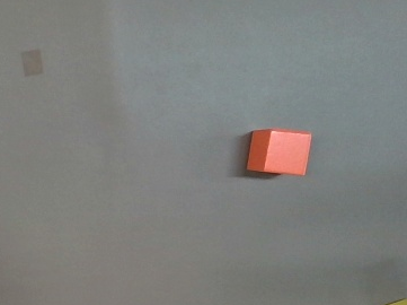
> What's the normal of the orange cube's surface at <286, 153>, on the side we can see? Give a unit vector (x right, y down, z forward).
x=0.28, y=-0.05, z=-0.96
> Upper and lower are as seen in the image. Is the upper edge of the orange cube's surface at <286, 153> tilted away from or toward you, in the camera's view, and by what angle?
away from me by 2 deg
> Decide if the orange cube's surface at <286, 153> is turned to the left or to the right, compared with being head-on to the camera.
to the right
